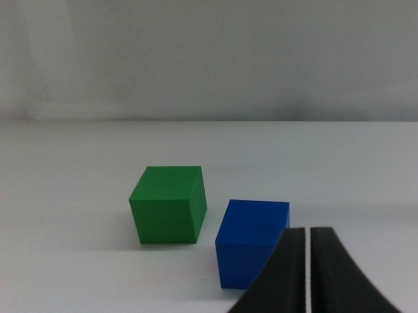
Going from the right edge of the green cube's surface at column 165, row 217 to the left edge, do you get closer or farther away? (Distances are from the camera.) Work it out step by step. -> Normal (right, down, forward): (-0.15, 0.54, -0.83)
Result: Farther away
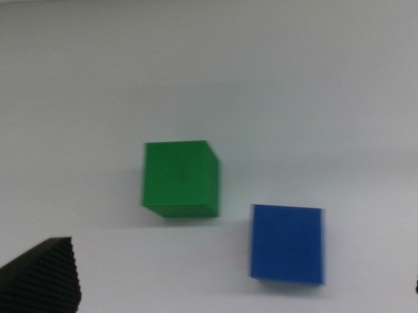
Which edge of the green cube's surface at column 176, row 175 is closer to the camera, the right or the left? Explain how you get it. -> Normal (right, down, forward): (-0.21, -0.34, -0.92)
Result: Right
